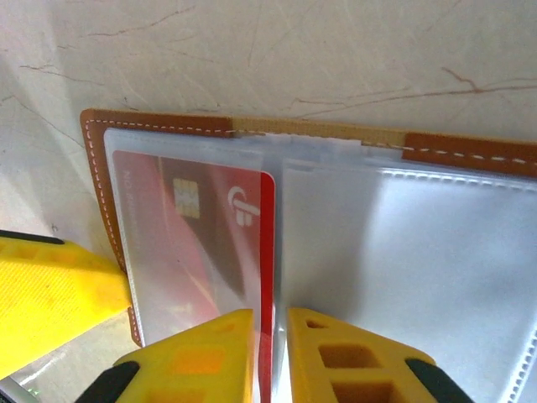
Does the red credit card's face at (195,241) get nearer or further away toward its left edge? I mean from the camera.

Further away

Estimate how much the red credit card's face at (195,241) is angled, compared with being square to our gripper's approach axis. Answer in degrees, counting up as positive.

6

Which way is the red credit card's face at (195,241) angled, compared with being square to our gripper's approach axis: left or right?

Left

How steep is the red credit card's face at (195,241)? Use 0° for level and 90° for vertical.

0 degrees

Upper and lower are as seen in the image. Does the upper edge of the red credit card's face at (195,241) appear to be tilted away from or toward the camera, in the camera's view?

Toward the camera

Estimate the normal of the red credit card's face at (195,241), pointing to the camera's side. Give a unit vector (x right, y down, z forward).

[-0.46, 0.31, -0.83]

